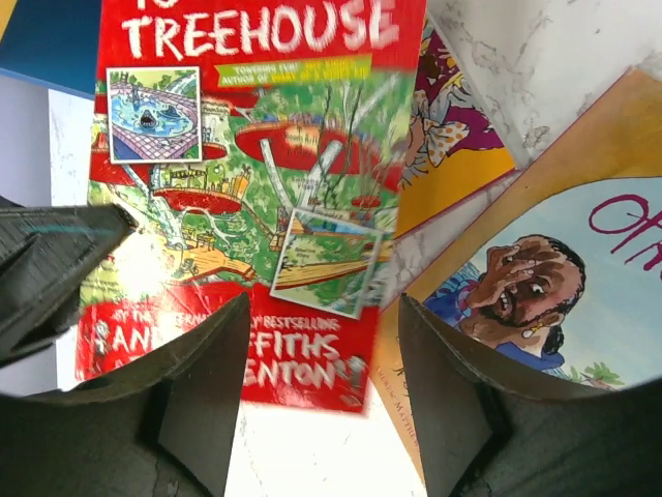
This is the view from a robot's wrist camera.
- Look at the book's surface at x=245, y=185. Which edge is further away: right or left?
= The left edge
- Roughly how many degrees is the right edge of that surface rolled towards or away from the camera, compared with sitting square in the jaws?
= 5 deg towards the camera
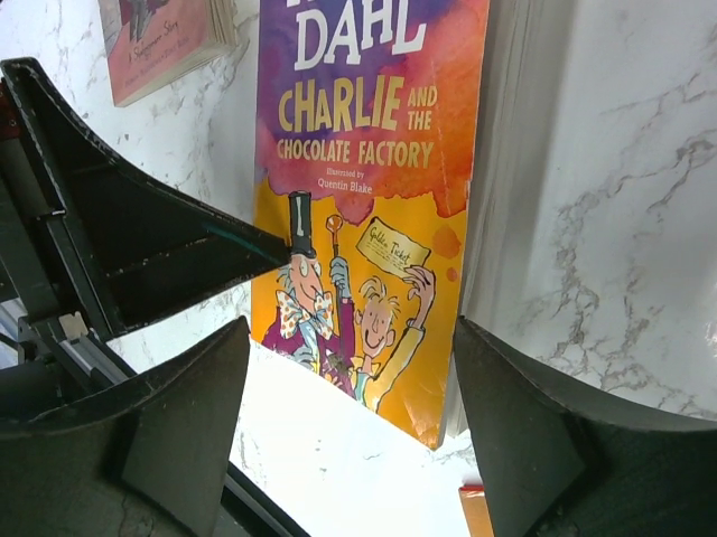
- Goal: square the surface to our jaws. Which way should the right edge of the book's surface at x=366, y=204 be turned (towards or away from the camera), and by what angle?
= Turn it 45 deg away from the camera
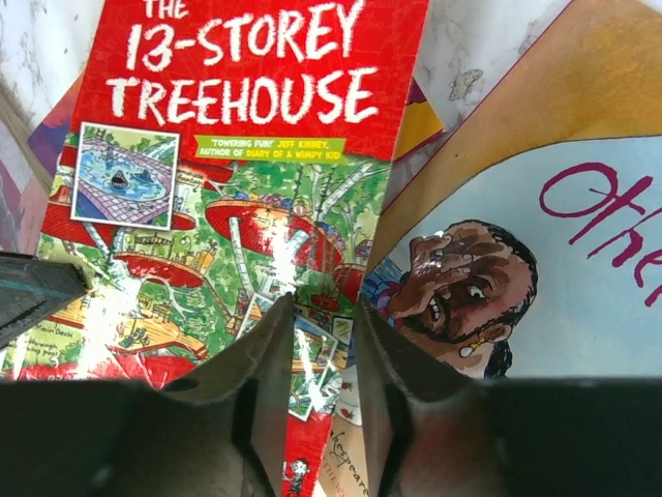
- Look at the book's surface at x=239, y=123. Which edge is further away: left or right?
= The left edge
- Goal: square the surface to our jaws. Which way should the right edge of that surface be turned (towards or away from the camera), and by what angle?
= Turn it 13 deg away from the camera
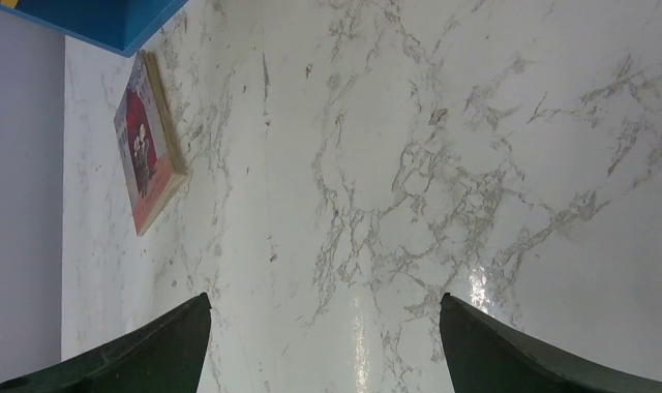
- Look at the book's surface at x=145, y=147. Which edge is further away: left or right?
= The left edge
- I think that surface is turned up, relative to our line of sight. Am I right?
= Yep
